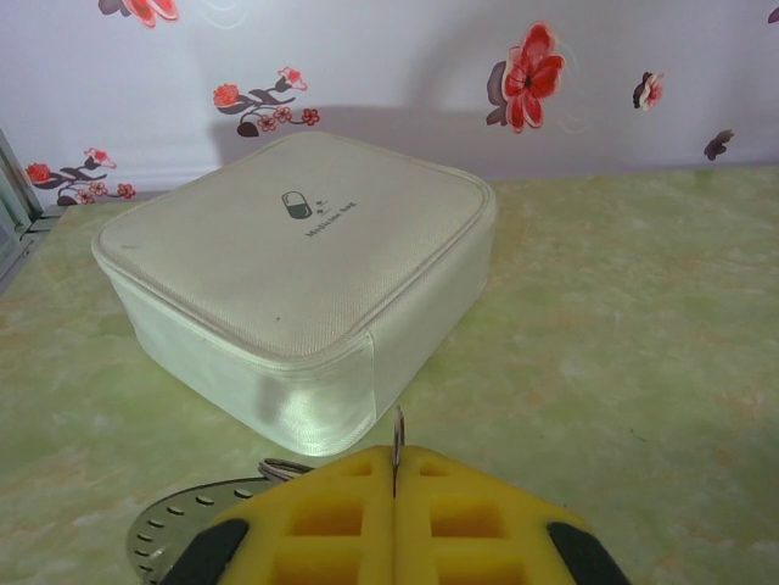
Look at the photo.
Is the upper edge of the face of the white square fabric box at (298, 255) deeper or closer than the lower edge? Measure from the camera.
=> deeper
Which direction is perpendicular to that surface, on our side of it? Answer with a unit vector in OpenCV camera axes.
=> [0.03, -0.75, -0.67]
